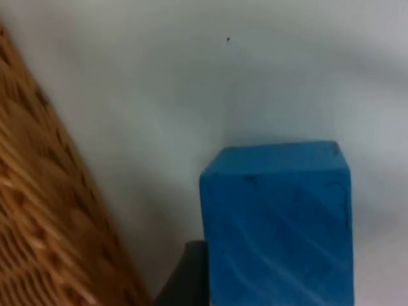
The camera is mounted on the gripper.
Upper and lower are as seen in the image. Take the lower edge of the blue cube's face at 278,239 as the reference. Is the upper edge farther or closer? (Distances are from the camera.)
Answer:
closer
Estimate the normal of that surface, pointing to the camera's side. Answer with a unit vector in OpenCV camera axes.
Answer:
[-0.22, 0.17, -0.96]
